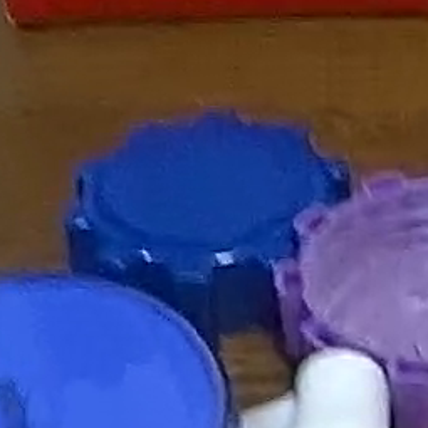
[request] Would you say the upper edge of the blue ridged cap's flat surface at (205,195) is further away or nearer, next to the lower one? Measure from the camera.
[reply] further away
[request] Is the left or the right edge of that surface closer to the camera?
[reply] the right edge
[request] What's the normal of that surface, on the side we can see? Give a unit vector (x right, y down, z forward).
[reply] (-0.09, -0.81, -0.58)
